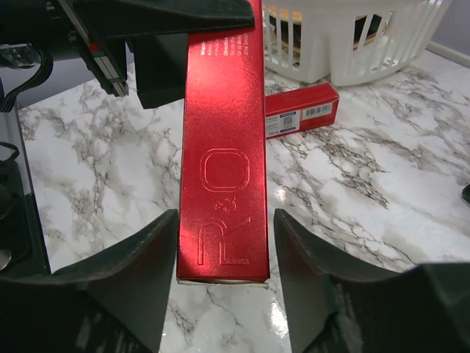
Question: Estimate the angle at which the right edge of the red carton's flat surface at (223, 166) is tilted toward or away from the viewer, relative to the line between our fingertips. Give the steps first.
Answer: Normal (right, down, forward): (-0.03, -0.25, -0.97)
Line between the fingertips: (1.00, -0.01, -0.01)
Result: toward by 1°

